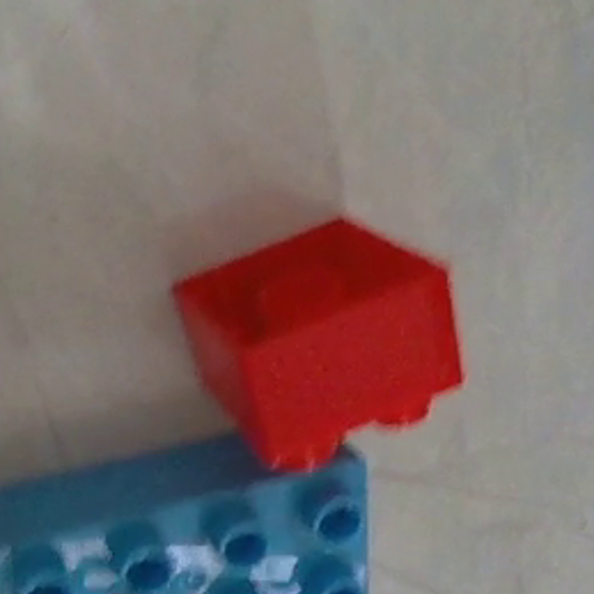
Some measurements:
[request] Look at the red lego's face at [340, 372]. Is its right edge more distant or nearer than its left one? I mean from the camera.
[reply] more distant
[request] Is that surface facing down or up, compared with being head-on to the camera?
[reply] down
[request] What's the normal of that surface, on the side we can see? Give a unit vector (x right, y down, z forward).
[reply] [0.40, 0.28, -0.88]
